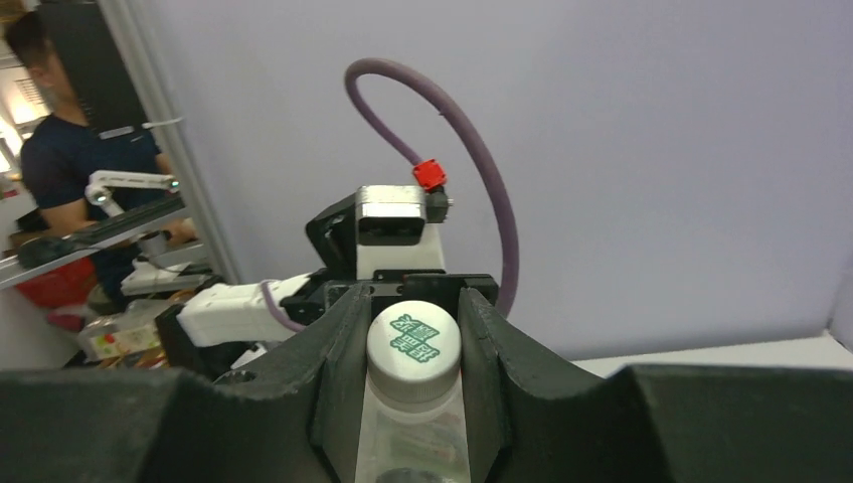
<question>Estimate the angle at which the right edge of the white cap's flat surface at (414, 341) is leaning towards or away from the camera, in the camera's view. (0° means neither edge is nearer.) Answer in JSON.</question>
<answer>{"direction": "towards", "degrees": 2}</answer>
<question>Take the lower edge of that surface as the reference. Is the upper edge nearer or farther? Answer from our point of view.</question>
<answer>Farther</answer>
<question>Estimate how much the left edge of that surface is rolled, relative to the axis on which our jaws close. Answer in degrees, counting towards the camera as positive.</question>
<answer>-1</answer>
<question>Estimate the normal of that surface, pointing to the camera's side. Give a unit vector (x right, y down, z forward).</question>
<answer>[0.00, -0.68, -0.74]</answer>
